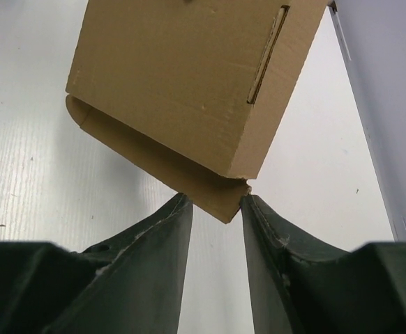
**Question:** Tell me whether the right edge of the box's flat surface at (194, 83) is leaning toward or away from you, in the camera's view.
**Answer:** Toward.

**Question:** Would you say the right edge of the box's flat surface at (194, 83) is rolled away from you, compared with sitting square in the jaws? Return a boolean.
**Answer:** False

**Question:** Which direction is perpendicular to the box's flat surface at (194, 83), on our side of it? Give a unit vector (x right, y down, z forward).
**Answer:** [-0.65, -0.04, -0.76]

